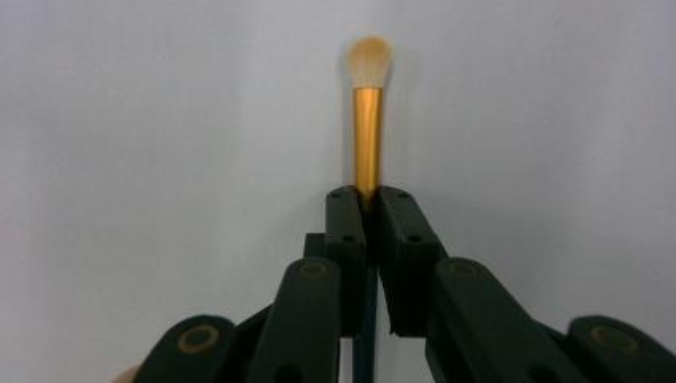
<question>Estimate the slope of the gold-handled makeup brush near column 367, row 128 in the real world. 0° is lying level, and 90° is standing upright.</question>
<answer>3°</answer>
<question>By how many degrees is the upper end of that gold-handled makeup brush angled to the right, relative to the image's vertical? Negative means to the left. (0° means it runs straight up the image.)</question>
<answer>1</answer>
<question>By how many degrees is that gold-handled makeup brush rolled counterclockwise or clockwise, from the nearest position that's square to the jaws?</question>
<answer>1° CW</answer>
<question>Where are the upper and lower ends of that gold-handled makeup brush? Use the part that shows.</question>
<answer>column 369, row 37 and column 365, row 211</answer>
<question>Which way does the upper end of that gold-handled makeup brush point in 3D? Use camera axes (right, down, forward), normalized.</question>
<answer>x=0.01, y=-0.98, z=-0.18</answer>
